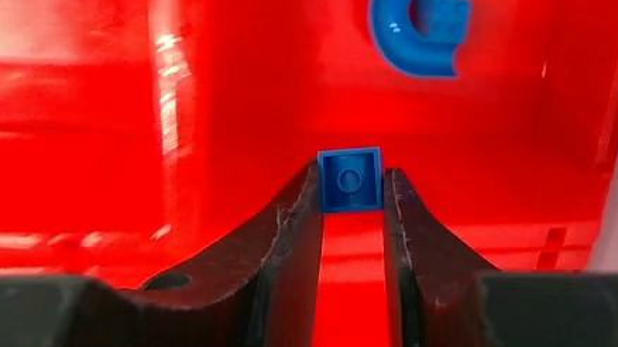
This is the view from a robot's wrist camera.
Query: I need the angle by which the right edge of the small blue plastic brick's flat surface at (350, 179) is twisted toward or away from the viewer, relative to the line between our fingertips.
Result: away by 4 degrees
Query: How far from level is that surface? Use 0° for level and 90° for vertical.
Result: 27 degrees
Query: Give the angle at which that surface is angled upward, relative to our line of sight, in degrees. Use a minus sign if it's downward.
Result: -1
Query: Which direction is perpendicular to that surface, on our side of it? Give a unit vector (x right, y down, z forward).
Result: x=-0.05, y=0.00, z=-1.00
